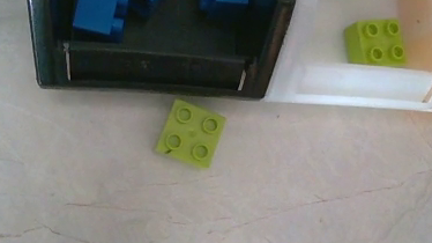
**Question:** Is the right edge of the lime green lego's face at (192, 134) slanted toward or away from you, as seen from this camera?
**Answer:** away from me

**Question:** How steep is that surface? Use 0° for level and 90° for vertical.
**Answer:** 2°

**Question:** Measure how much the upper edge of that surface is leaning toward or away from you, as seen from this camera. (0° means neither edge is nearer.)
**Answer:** 3° away from me

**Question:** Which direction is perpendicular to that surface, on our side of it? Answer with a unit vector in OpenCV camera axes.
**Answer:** [0.20, -0.09, -0.98]

